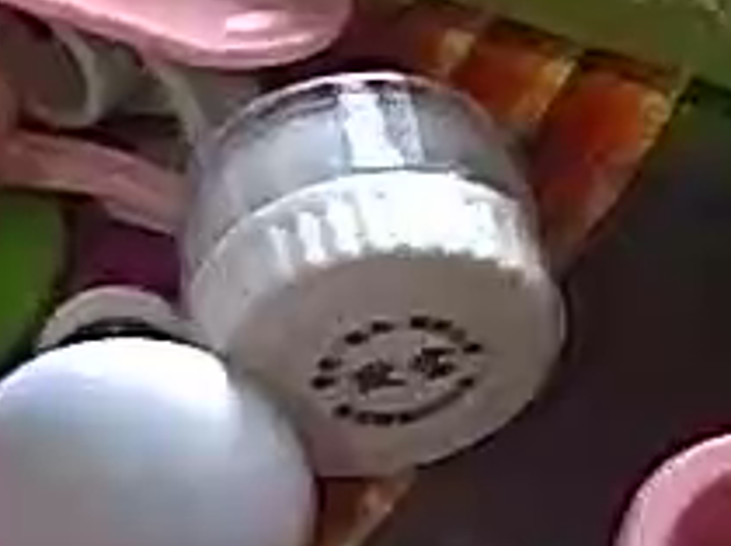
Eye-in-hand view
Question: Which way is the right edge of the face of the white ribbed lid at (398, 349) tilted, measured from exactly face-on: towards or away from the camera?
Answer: away from the camera

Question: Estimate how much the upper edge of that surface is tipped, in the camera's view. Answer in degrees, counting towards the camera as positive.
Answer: 48

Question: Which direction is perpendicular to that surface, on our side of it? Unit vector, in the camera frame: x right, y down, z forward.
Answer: (0.18, 0.71, -0.68)

